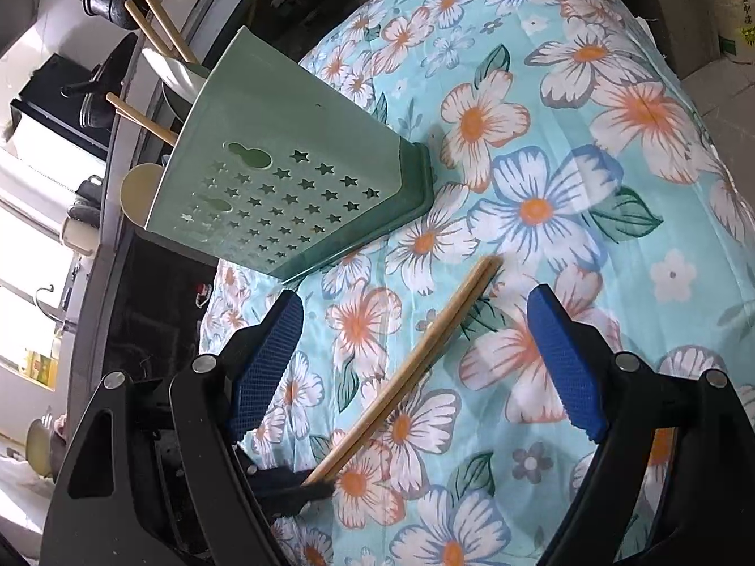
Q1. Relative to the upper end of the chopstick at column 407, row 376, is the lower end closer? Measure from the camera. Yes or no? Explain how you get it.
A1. Ends: lower column 311, row 488; upper column 494, row 253
Axis, upper to lower (right, down, forward): [-0.52, 0.81, 0.27]
Result: no

